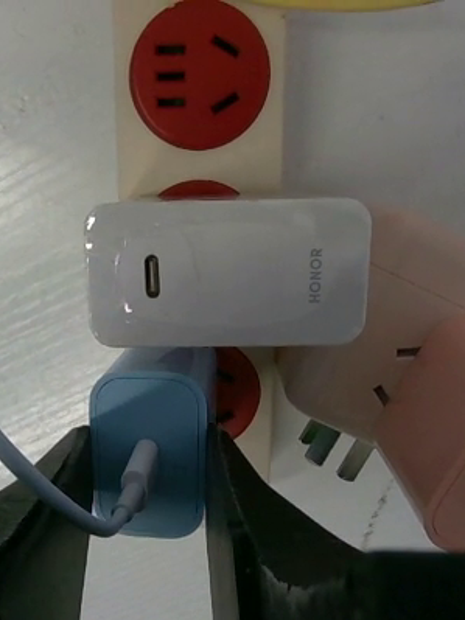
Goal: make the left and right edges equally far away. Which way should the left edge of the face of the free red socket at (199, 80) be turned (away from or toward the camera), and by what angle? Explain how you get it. Normal (right, down, forward): x=0.08, y=0.24, z=-0.97
Result: turn it 2 degrees away from the camera
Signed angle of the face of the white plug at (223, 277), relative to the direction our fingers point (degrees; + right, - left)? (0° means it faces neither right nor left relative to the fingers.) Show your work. Normal (right, down, forward): x=0.04, y=0.17, z=-0.98
Fingers: x=-0.06, y=-0.70, z=0.71
Result: -3
